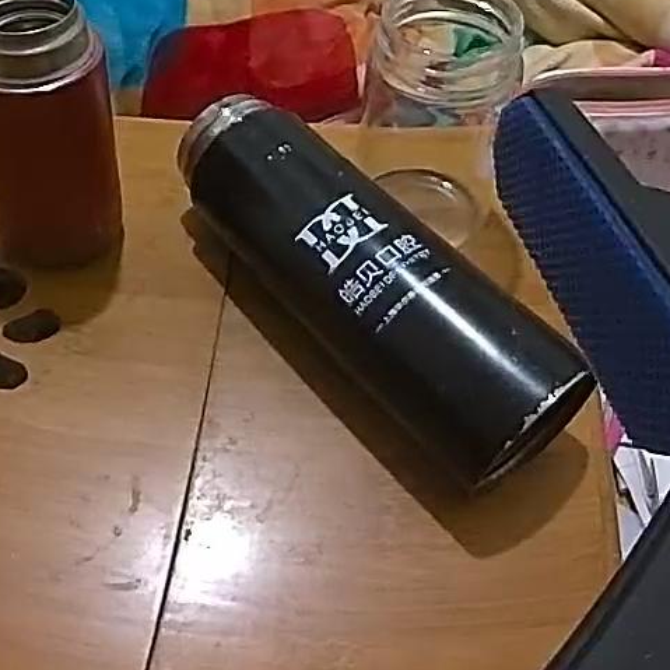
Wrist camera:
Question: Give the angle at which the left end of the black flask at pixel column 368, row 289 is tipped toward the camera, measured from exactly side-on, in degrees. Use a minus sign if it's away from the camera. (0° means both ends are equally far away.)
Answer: -29

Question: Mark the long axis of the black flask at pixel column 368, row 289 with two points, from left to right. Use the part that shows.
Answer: column 192, row 124 and column 547, row 445

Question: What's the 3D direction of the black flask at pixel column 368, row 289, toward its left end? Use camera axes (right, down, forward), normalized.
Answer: (-0.62, -0.65, 0.44)

